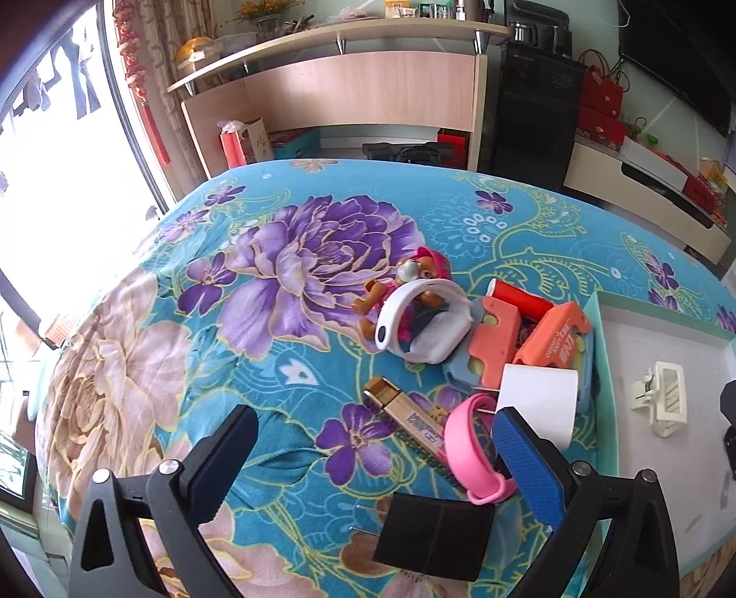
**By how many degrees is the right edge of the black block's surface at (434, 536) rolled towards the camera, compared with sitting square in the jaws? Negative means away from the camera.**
8

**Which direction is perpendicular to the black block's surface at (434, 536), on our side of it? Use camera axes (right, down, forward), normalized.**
x=-0.13, y=-0.66, z=-0.74

